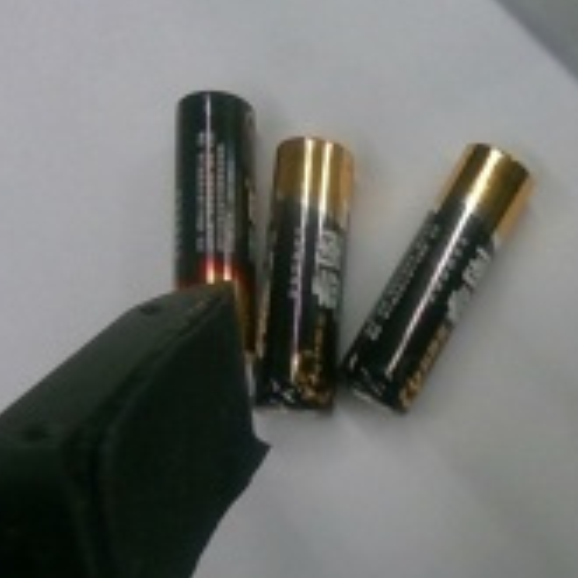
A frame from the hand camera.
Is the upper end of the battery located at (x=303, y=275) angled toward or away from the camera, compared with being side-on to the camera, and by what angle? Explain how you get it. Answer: Ends: upper (x=318, y=139); lower (x=288, y=410)
Axis, lower to upper (right, down, forward): x=0.11, y=-0.97, z=0.20
Result: away by 13°
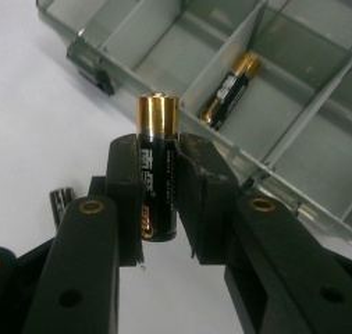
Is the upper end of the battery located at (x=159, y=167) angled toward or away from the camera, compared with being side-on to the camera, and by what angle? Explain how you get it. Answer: Ends: upper (x=157, y=93); lower (x=161, y=241)
Axis, lower to upper (right, down, forward): x=-0.02, y=-0.99, z=-0.15
Result: toward by 9°
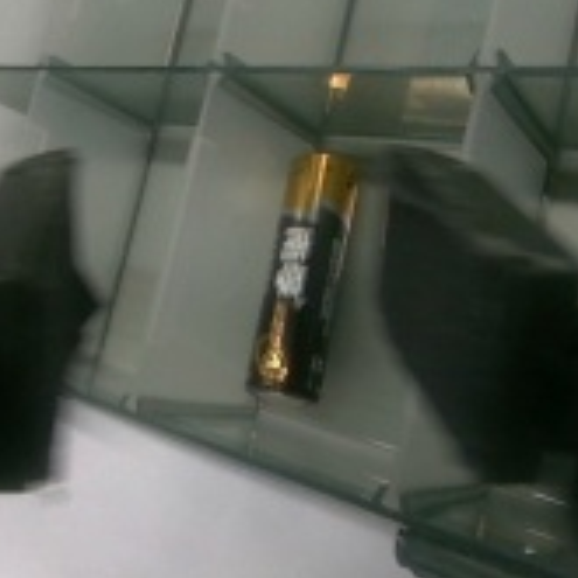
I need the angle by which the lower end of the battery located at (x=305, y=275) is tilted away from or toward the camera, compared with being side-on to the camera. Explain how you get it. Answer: Ends: lower (x=285, y=399); upper (x=325, y=152)
Axis, upper to lower (right, down, forward): x=-0.16, y=0.98, z=-0.06
Result: toward by 5°
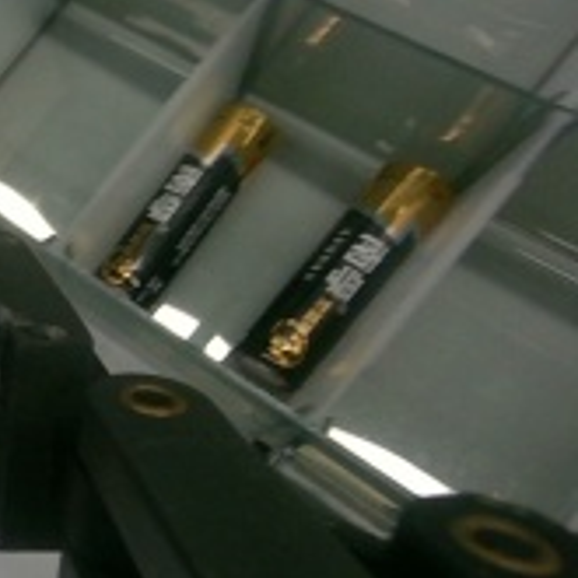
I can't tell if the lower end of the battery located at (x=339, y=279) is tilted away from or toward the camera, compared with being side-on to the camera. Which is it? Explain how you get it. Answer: Ends: lower (x=258, y=378); upper (x=429, y=168)
Axis, upper to lower (right, down, forward): x=-0.55, y=0.78, z=-0.30
Result: toward
